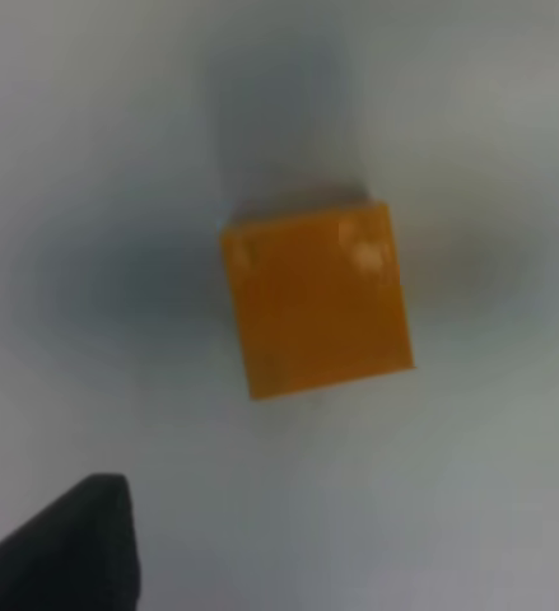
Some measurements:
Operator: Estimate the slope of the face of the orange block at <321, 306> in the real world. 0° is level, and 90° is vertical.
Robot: 3 degrees
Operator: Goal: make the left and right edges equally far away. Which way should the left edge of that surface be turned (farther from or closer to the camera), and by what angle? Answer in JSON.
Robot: {"turn": "closer", "degrees": 1}
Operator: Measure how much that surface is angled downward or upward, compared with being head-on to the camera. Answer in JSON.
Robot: {"direction": "down", "degrees": 9}
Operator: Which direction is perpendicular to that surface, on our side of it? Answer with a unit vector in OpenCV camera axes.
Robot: x=-0.07, y=0.16, z=-0.98
